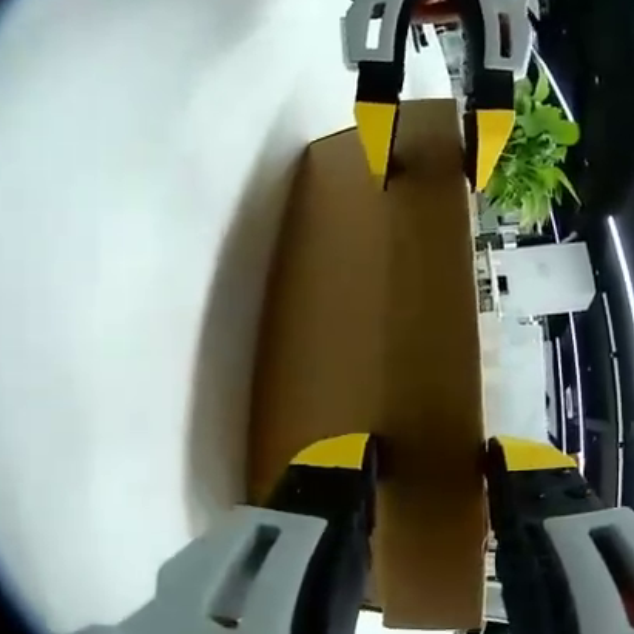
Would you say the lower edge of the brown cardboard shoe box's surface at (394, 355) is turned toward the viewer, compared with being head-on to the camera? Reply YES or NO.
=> YES
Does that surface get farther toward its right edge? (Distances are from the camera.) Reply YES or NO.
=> NO
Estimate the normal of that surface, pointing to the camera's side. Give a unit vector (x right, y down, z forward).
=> (-0.55, -0.33, -0.76)
